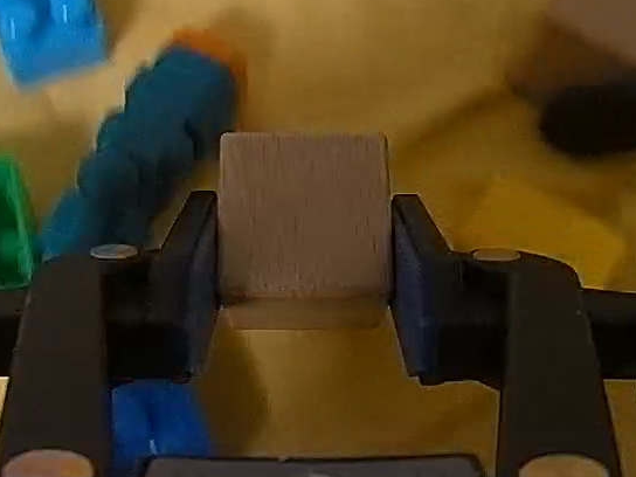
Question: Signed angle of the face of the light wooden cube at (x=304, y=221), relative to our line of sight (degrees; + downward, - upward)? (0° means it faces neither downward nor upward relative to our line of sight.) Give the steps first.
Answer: Normal (right, down, forward): [-0.01, -0.27, -0.96]
Result: -17

